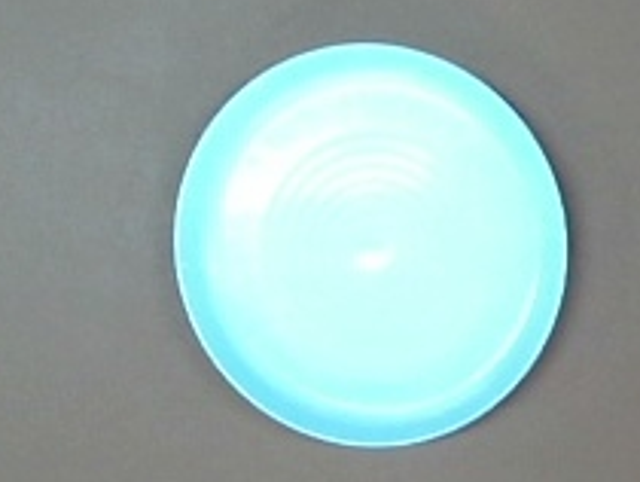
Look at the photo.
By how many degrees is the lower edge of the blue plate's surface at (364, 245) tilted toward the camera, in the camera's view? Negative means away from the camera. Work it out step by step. Normal (right, down, forward): (-0.21, 0.01, -0.98)
Result: 0
